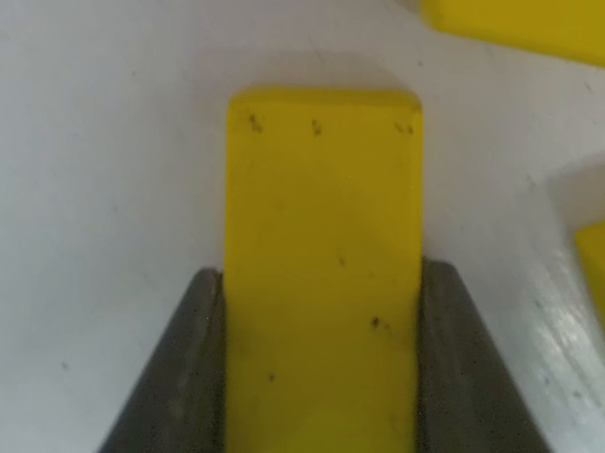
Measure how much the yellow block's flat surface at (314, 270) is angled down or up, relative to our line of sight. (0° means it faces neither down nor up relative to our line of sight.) Down by 21°
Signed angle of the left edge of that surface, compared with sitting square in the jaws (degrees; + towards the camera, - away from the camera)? -1
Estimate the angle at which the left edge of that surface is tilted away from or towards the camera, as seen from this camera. Towards by 1°
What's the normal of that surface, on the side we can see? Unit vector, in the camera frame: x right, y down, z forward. x=0.00, y=0.31, z=-0.95
